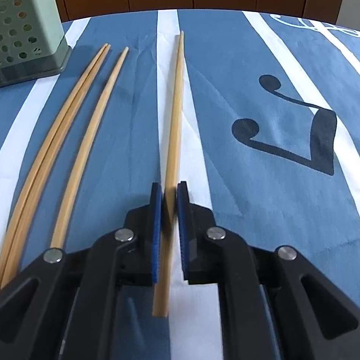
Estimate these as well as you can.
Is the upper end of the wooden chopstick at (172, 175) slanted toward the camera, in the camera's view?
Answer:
No.
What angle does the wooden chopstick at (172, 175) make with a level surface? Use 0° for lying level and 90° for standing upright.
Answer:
1 deg.
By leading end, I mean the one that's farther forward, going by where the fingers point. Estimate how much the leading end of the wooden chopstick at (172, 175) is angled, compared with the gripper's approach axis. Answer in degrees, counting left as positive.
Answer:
-5
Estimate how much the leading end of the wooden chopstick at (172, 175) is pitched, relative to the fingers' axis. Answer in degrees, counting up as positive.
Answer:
35
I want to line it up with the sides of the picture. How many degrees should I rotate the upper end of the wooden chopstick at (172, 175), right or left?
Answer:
Turn it 4 deg left.
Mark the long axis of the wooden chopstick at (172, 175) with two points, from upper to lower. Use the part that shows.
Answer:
(181, 31) and (160, 316)
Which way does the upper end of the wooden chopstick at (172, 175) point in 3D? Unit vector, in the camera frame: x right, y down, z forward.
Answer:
[0.04, -0.87, 0.48]
